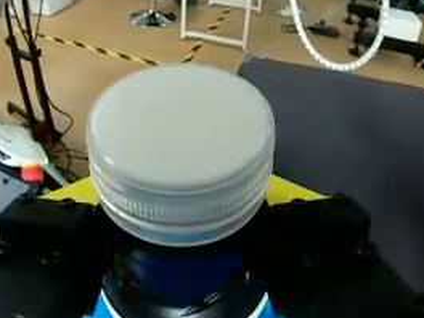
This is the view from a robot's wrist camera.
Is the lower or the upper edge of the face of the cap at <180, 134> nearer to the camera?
Lower.

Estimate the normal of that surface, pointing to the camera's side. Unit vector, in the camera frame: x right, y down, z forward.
(0.04, -0.53, -0.85)

